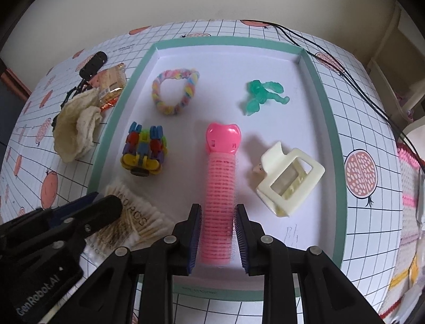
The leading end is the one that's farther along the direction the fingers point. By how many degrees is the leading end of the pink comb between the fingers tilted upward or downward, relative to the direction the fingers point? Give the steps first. Ends: upper [224, 123]; lower [214, 264]
Axis, lower to upper (right, down, forward): [0.08, -0.96, 0.26]
Fingers: [0.01, -0.23, 0.97]
Result: 61 deg up
